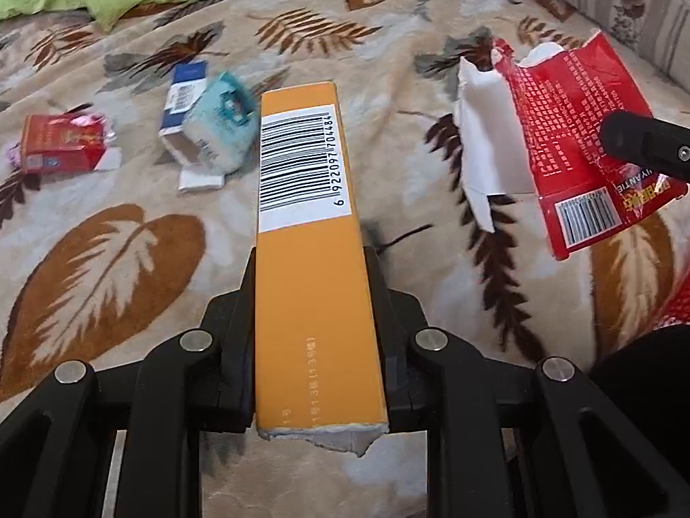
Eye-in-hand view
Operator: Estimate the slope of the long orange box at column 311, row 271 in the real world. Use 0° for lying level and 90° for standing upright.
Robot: 6°
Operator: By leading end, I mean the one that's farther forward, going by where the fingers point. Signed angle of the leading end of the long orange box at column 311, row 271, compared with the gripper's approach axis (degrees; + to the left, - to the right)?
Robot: 3
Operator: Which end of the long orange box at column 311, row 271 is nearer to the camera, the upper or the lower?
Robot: Lower
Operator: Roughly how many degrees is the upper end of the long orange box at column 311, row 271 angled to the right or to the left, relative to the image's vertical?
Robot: 3° left
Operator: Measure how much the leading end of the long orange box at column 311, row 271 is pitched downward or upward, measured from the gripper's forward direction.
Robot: 31° up
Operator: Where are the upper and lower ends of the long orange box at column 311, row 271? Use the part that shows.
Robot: column 303, row 83 and column 321, row 456
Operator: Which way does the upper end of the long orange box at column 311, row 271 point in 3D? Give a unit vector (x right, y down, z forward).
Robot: [-0.09, -0.87, 0.49]
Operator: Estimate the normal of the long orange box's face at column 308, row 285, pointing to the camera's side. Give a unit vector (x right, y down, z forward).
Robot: [-0.11, -0.48, -0.87]
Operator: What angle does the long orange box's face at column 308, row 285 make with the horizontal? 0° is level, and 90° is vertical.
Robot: 12°
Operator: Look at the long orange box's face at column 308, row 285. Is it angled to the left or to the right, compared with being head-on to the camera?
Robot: Left
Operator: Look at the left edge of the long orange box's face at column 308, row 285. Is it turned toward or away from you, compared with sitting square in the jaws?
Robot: Away
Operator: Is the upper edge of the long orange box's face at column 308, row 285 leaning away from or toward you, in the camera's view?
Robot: Away
